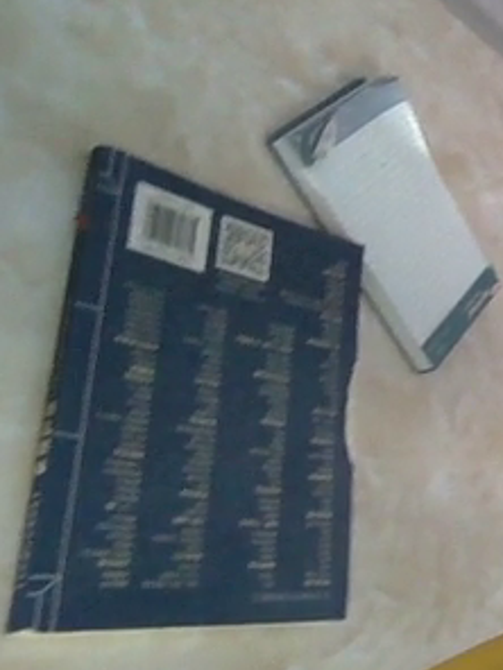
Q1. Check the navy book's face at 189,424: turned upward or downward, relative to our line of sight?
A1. Upward

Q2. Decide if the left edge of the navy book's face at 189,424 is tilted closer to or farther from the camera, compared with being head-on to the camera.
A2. Closer to the camera

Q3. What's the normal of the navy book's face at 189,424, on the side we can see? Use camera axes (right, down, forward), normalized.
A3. [0.59, -0.20, -0.78]

